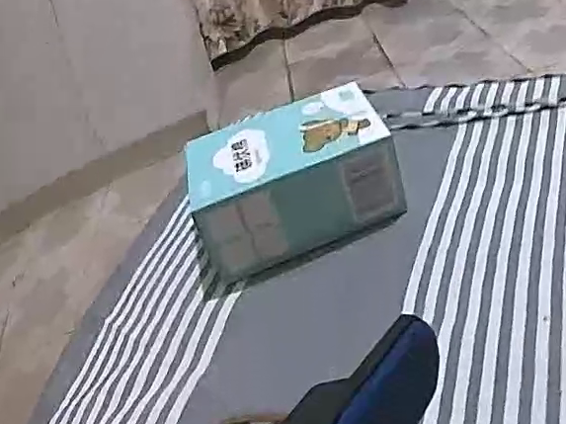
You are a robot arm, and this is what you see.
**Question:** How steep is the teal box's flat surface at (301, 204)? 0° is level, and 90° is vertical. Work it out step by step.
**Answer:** Normal (right, down, forward): x=0.16, y=0.47, z=-0.87
Up: x=-0.37, y=-0.77, z=-0.52
Result: 89°

